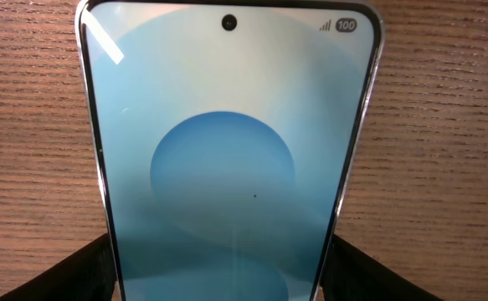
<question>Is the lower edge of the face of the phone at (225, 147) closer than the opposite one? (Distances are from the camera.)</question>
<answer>No</answer>
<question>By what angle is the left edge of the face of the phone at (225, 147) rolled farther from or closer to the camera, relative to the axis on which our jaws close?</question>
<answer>Closer by 1 degree</answer>
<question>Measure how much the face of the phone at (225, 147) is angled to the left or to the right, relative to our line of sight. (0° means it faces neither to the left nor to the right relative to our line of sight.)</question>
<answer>Right by 2 degrees</answer>
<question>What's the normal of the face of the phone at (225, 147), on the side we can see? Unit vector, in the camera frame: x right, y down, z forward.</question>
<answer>x=0.09, y=0.37, z=-0.92</answer>
